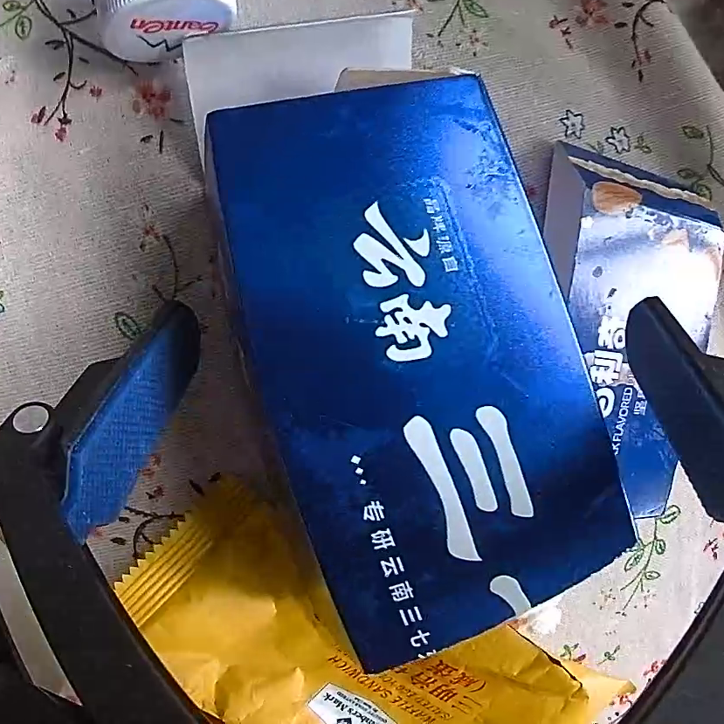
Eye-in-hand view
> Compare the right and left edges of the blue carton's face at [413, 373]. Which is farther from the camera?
right
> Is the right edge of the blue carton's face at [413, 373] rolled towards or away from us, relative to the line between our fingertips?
away
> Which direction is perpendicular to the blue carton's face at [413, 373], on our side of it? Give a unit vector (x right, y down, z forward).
(0.14, 0.04, -0.99)
